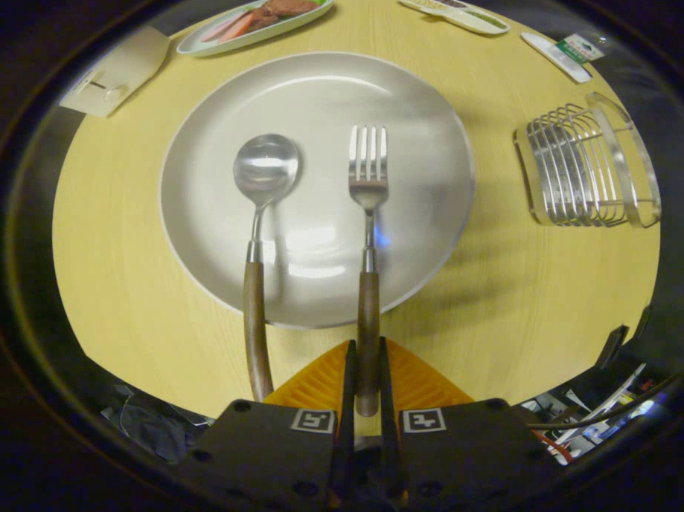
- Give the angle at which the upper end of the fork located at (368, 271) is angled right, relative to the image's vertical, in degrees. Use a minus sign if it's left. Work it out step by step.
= Ends: upper (368, 125); lower (370, 416)
Result: 0
